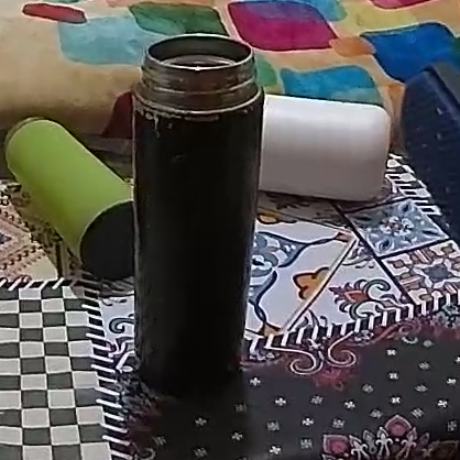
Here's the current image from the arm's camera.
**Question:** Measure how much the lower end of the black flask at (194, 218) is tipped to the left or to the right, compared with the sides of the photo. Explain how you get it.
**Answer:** Ends: lower (186, 399); upper (197, 34)
Result: 2° left

